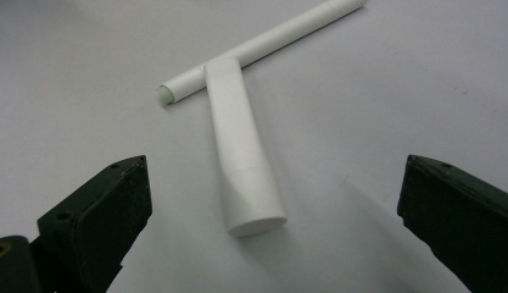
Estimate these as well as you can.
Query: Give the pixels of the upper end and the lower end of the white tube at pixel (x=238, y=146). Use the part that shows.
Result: (x=219, y=60) and (x=257, y=232)
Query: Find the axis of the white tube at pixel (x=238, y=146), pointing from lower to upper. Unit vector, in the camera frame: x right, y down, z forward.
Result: x=-0.21, y=-0.85, z=0.49
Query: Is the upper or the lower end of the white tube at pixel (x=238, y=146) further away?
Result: Upper
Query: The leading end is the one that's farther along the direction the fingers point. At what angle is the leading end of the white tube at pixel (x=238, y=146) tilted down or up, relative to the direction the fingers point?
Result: Up by 42°
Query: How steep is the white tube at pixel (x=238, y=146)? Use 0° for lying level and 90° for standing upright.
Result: 2°
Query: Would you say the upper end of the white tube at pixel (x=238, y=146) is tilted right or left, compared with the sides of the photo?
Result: Left
